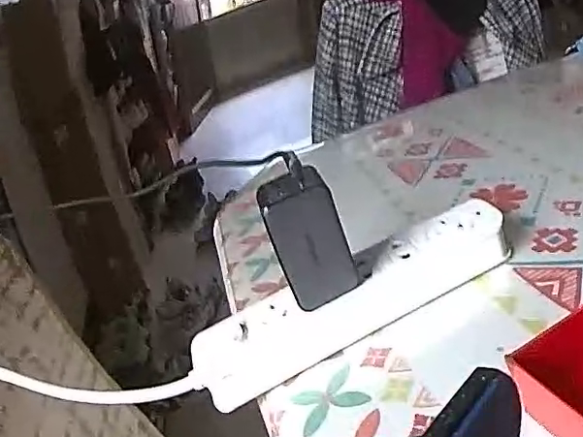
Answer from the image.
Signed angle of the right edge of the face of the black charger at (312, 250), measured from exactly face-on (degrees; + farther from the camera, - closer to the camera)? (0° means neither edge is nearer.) 15
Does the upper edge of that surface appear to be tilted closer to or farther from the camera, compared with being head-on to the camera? closer
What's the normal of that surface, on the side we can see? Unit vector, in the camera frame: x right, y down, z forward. [0.21, 0.32, -0.92]
